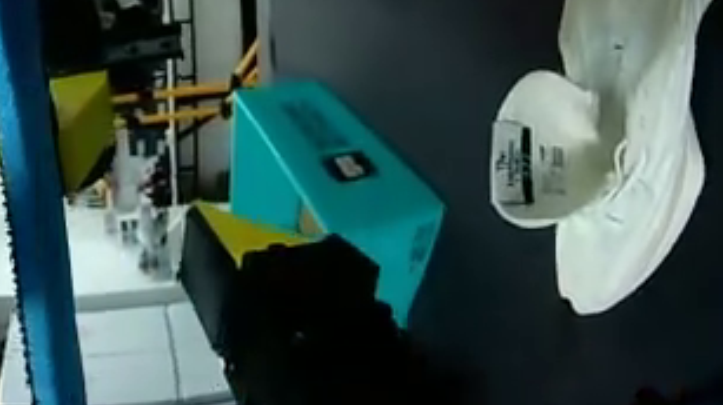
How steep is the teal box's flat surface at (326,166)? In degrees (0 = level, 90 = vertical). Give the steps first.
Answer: Normal (right, down, forward): [0.13, -0.80, -0.58]
Up: [-0.87, 0.17, -0.47]
Result: 89 degrees.
